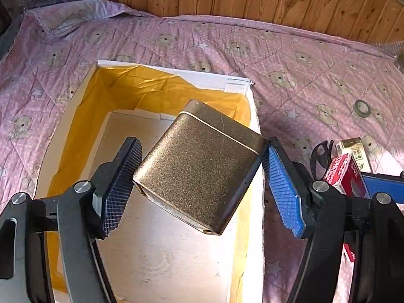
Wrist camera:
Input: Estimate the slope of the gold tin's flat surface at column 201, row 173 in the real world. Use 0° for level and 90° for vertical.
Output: 10 degrees
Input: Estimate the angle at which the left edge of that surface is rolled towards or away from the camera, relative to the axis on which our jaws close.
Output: 6 degrees towards the camera
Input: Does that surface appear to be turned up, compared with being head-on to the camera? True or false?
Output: true
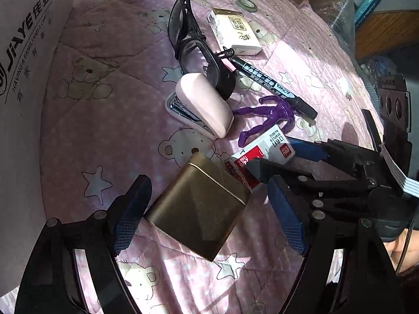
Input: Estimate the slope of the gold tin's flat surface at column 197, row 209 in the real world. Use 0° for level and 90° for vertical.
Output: 7 degrees
